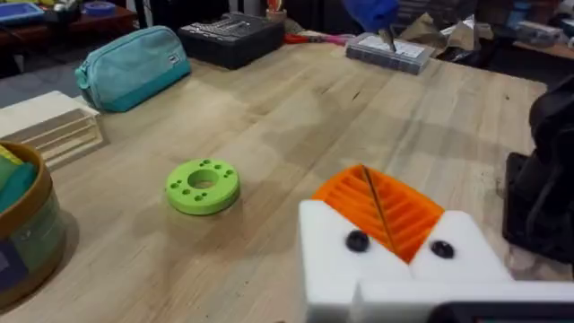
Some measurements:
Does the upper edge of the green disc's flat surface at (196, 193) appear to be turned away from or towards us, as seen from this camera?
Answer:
Away from us.
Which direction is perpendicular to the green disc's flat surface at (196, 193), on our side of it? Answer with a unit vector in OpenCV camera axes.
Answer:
[0.06, -0.79, -0.62]
